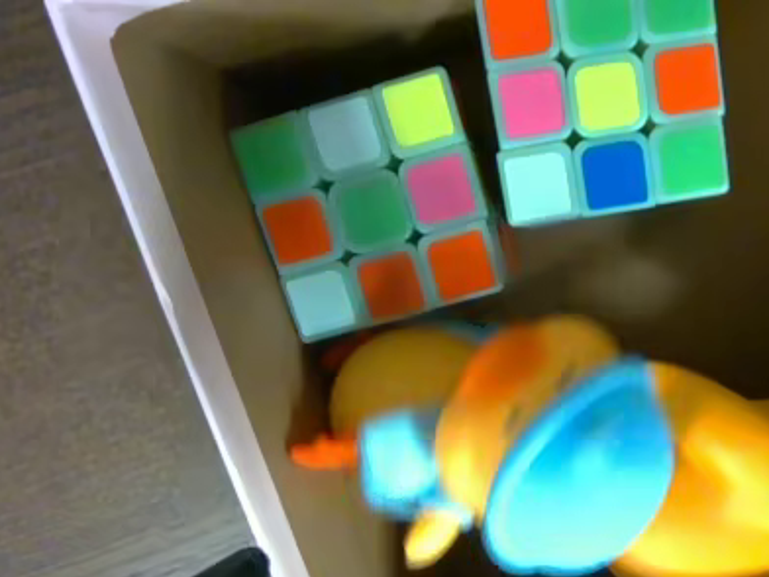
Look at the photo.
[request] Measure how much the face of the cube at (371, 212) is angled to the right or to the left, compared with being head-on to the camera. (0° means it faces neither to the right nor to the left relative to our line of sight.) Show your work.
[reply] Normal (right, down, forward): x=-0.24, y=0.13, z=-0.96
Result: Left by 15°.
